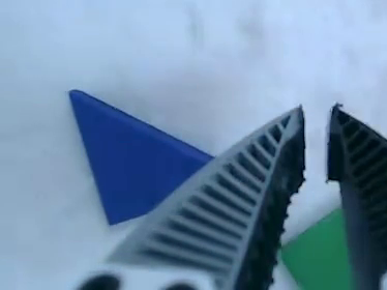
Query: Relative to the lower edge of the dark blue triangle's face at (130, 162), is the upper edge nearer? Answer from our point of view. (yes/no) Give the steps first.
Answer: Normal (right, down, forward): x=-0.22, y=0.16, z=-0.96
Result: Yes
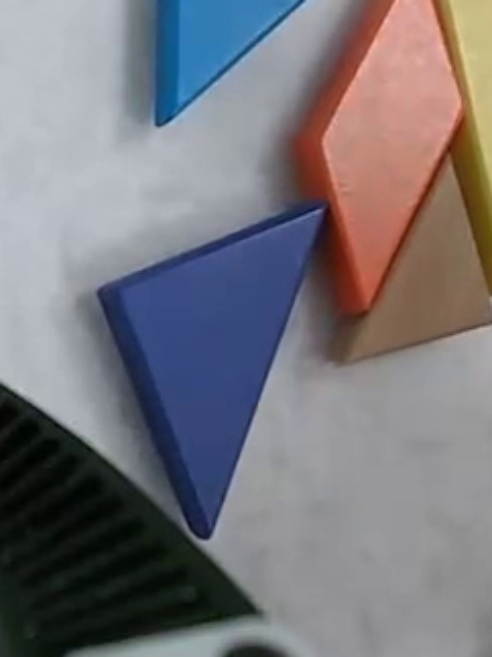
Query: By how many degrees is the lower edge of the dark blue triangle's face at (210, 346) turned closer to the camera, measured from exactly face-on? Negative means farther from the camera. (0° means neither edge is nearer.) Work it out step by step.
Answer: Normal (right, down, forward): x=0.48, y=-0.01, z=-0.88
Result: -1
